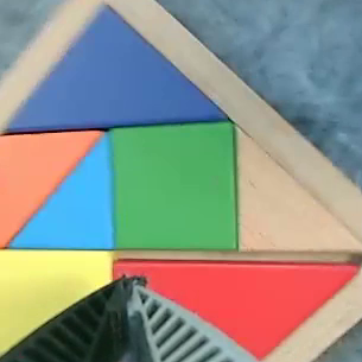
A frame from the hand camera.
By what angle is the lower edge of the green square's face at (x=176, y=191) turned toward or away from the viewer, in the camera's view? 1 degree away
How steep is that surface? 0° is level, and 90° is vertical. 2 degrees
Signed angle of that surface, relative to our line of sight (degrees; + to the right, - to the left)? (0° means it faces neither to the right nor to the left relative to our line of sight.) -11
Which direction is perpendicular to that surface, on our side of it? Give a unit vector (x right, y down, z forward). (-0.18, 0.01, -0.98)
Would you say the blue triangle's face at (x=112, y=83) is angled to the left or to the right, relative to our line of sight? left
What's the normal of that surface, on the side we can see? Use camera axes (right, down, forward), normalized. (-0.18, -0.01, -0.98)
